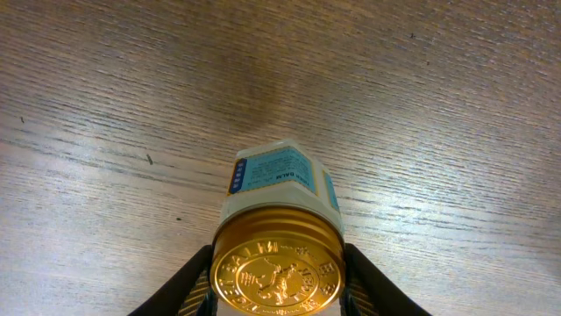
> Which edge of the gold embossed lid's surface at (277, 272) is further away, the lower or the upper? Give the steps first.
Normal (right, down, forward): [-0.03, 0.39, -0.92]
Result: Lower
